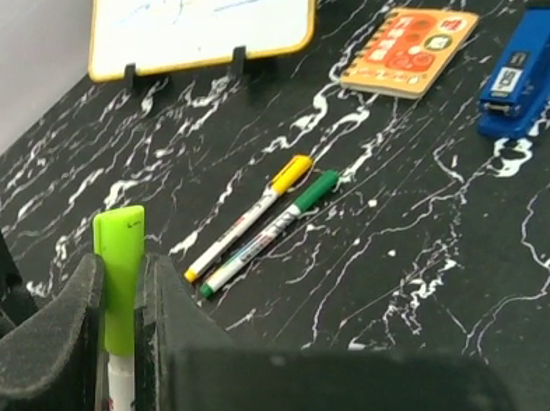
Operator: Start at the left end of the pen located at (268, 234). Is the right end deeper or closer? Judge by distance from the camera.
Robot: deeper
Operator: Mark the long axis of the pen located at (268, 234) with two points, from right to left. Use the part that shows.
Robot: (337, 173) and (202, 294)
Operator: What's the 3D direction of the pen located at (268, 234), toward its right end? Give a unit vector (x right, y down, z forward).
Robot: (0.72, -0.65, 0.25)
